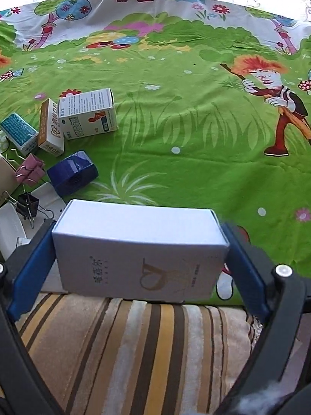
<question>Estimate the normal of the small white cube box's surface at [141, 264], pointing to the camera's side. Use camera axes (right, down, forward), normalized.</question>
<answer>x=0.04, y=0.43, z=-0.90</answer>
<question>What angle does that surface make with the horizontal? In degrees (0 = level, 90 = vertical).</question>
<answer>50°</answer>
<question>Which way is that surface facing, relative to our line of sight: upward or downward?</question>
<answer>down</answer>
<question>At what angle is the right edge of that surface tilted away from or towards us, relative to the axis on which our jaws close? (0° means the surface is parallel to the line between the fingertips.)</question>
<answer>towards by 1°</answer>
